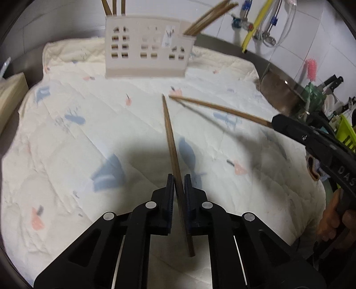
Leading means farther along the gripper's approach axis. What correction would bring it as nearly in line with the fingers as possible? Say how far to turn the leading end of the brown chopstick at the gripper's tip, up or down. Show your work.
Ends: upper (164, 94); lower (191, 256)
Axis, lower to upper (right, down, forward): [-0.15, -0.78, 0.61]
Fingers: [0.00, -0.27, 0.96]
Result: turn it down by 36°

